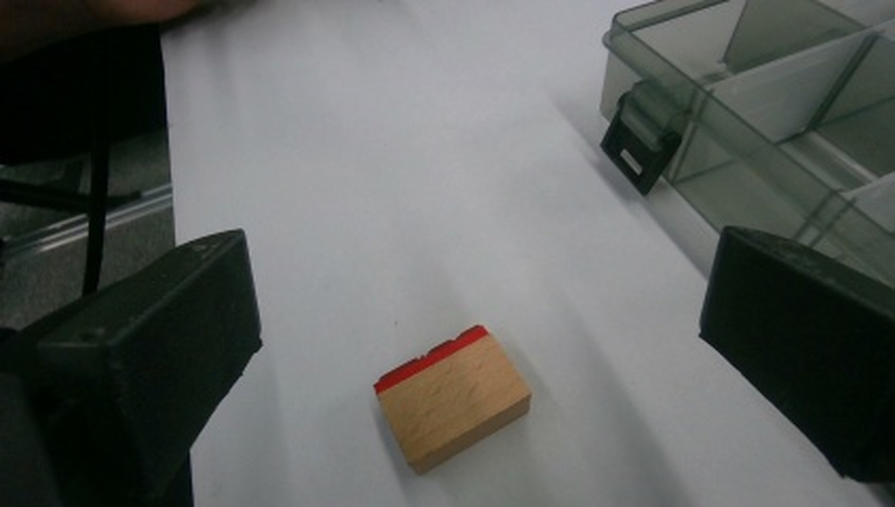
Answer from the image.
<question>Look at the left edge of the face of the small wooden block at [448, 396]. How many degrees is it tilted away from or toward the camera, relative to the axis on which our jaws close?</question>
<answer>7 degrees away from the camera.</answer>
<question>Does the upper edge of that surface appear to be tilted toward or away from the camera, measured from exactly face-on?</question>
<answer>Away from the camera.</answer>
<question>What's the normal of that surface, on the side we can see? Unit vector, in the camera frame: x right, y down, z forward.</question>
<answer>[-0.11, -0.57, -0.82]</answer>
